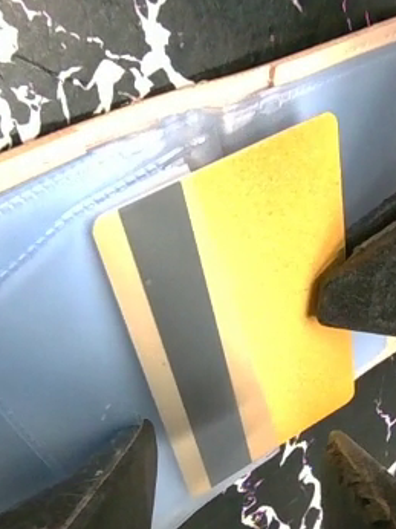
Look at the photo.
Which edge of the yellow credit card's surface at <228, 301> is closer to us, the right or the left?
The left edge.

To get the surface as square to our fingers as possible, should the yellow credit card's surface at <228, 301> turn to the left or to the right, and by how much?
Turn it 33 deg to the left.

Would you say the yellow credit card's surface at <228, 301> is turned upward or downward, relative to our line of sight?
Downward.

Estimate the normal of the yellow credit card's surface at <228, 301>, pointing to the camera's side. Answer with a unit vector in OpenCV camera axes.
(0.48, 0.39, -0.78)

